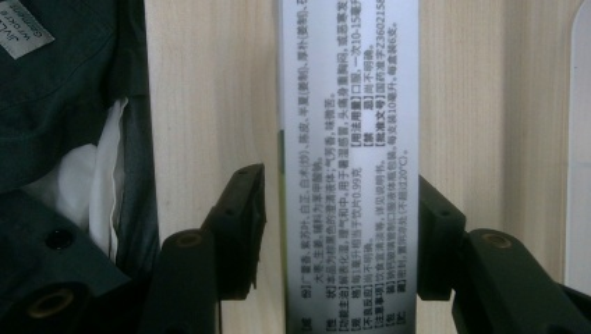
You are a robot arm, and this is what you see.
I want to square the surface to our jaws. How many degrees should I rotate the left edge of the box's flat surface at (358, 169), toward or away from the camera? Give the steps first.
Normal (right, down, forward): [0.04, 0.08, -1.00]
Line between the fingertips: [1.00, 0.01, 0.01]
Result: Turn it 2 degrees away from the camera.
